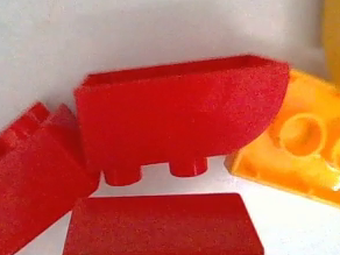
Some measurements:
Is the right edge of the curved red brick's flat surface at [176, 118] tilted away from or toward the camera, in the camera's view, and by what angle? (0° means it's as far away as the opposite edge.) 6° away.
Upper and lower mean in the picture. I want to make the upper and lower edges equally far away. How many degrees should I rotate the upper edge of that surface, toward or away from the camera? Turn it 14° away from the camera.
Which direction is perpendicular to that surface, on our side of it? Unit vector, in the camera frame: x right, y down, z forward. x=0.09, y=0.25, z=-0.96
